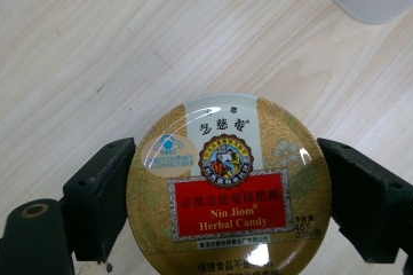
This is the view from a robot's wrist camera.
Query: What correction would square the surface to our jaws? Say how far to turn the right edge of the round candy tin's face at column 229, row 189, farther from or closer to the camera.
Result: 0 degrees.
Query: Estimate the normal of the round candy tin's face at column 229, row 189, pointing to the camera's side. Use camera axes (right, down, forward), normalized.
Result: x=0.01, y=-0.07, z=-1.00
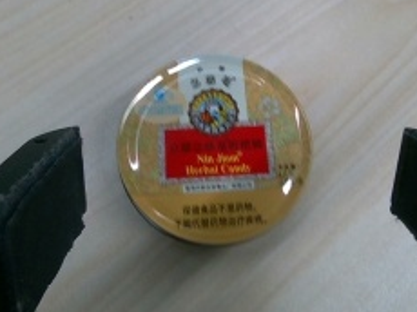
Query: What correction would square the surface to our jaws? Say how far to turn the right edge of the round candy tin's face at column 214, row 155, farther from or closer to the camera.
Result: Turn it 2 degrees closer to the camera.
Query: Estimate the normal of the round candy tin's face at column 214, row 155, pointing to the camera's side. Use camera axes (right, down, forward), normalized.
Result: x=0.04, y=-0.22, z=-0.98
